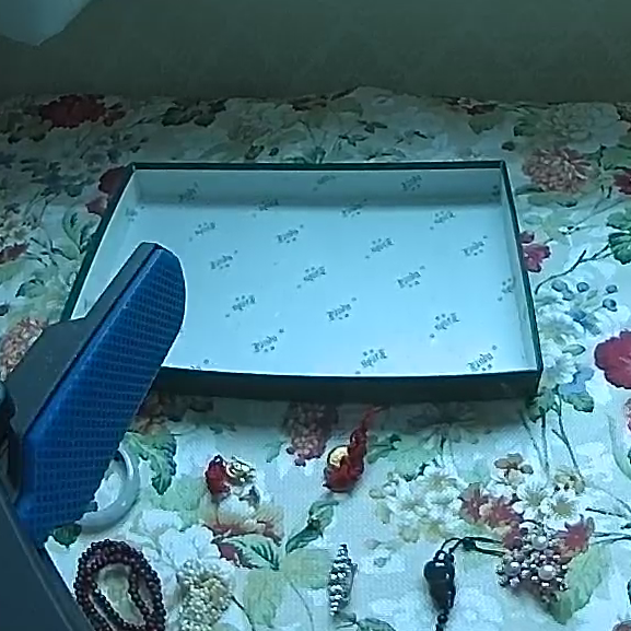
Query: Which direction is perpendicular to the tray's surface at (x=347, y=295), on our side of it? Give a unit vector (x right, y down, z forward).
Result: x=-0.12, y=-0.61, z=-0.78
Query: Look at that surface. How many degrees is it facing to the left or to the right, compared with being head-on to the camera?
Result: Left by 7°
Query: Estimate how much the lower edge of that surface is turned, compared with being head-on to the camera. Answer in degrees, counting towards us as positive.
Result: 39
